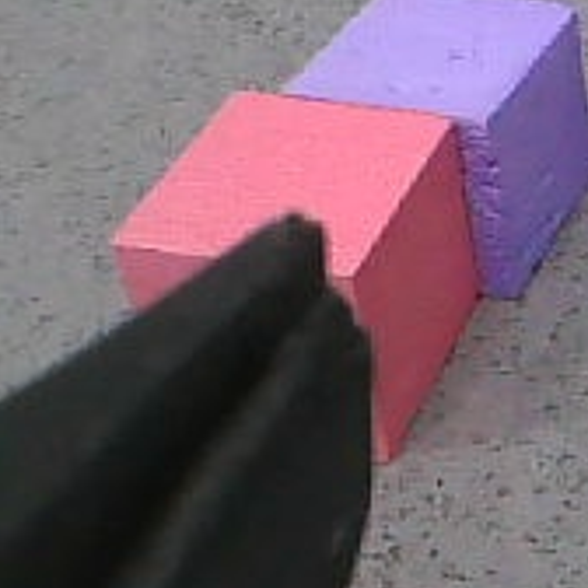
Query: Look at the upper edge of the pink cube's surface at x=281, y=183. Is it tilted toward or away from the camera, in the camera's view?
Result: Away.
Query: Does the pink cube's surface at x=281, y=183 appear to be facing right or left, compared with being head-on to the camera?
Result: Left.
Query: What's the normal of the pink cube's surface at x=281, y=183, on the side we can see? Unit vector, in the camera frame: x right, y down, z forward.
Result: (-0.19, -0.73, -0.65)
